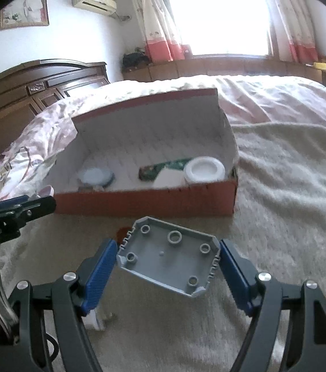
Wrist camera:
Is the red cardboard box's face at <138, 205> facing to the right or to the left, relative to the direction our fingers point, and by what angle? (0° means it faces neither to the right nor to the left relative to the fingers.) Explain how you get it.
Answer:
Normal (right, down, forward): (-0.14, 0.75, -0.65)
Fingers: (0.01, -0.20, 0.98)
Result: Left by 10 deg.
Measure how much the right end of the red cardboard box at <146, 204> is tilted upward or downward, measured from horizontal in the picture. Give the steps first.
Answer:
Ends: right <238, 200>; left <55, 206>
Result: Up by 2 deg.
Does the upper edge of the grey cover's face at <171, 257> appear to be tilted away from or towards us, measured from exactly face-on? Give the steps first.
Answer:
Normal (right, down, forward): (-0.21, -0.63, -0.75)
Result: Away.
